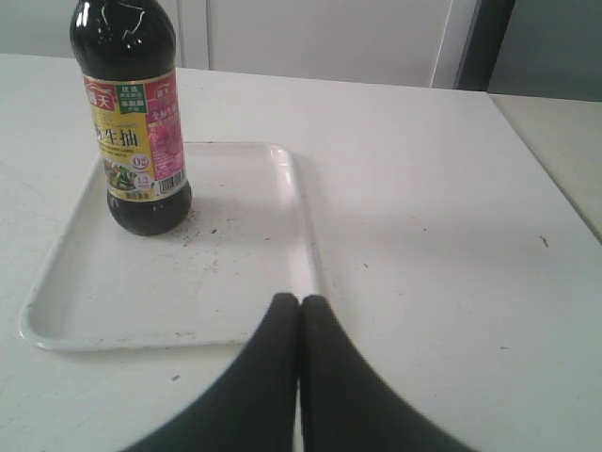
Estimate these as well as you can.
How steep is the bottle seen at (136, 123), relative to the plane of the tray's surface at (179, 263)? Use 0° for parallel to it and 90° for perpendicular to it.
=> 89°.
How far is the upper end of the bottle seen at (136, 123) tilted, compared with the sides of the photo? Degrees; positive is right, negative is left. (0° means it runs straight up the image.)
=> -7
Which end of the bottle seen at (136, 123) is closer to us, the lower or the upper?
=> Upper.
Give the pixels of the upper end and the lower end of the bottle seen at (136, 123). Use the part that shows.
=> (120, 0) and (151, 235)
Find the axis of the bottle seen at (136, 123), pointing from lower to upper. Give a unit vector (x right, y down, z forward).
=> (0.09, -0.79, -0.61)
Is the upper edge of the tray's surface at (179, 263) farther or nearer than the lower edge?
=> Farther.
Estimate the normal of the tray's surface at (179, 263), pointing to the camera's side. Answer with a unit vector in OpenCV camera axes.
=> (0.07, -0.78, -0.62)
